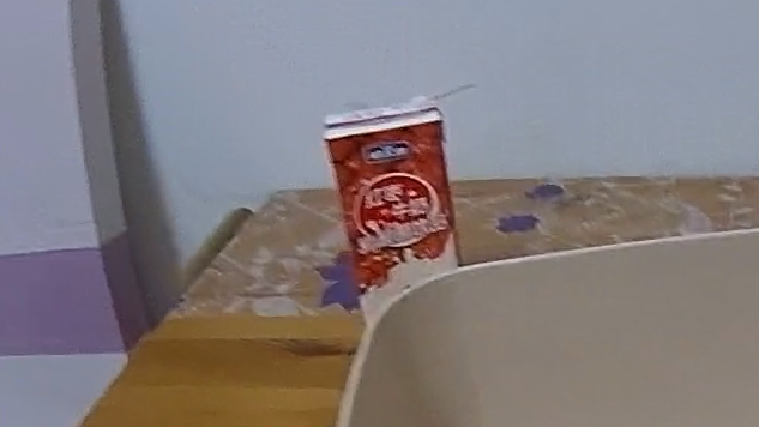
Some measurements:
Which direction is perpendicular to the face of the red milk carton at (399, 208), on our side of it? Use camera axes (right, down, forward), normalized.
(0.03, 0.37, -0.93)
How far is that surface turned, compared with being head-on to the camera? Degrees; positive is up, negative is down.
-22
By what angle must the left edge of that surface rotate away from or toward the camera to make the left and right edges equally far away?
Turn it 3 degrees away from the camera.
